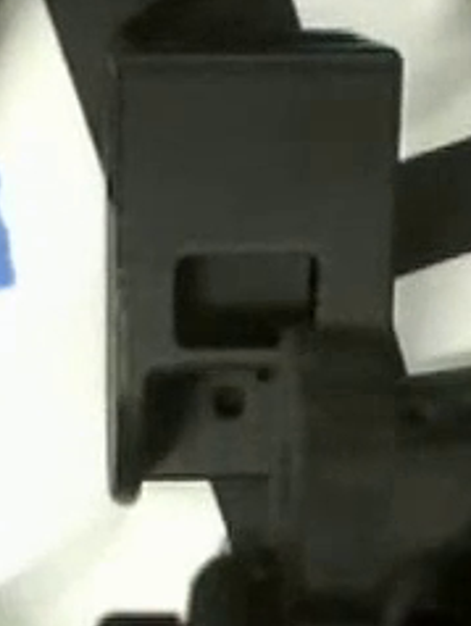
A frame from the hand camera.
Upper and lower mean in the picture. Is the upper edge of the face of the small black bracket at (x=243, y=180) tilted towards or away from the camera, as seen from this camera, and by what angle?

8° towards

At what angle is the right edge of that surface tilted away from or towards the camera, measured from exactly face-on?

6° away

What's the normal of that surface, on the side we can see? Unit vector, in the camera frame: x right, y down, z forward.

(0.09, 0.21, -0.97)

